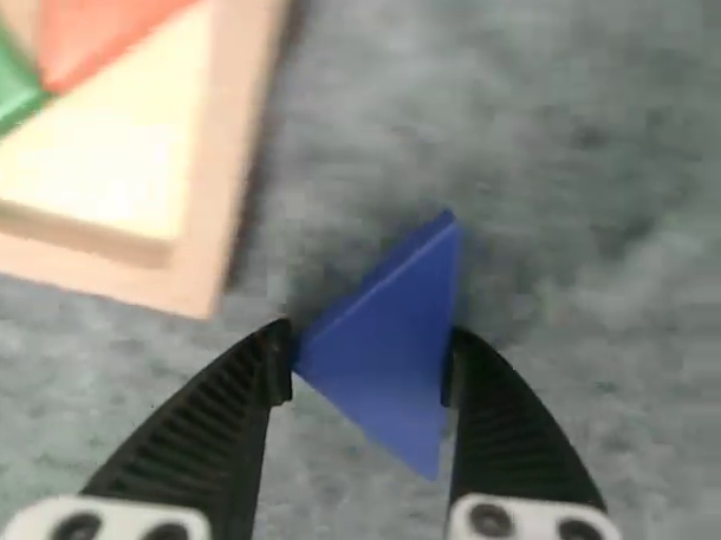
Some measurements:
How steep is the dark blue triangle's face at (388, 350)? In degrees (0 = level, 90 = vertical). 5°
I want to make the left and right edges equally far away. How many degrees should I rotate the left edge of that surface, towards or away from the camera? turn it away from the camera by 8°
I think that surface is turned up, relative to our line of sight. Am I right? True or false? false
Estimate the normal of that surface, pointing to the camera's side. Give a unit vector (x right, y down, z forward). [0.06, 0.49, -0.87]
